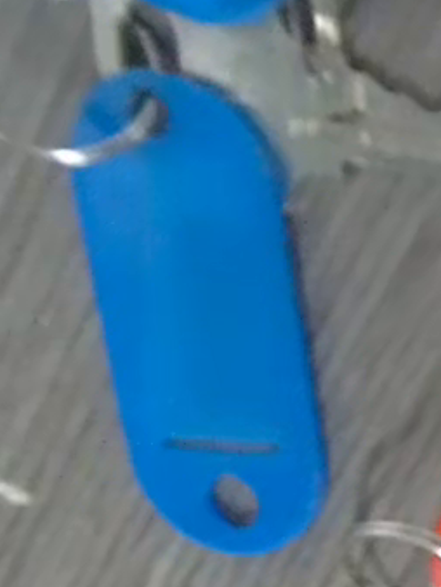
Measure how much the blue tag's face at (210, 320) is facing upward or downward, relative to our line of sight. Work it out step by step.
Normal (right, down, forward): (-0.53, 0.17, -0.83)
Result: Downward by 13 degrees.
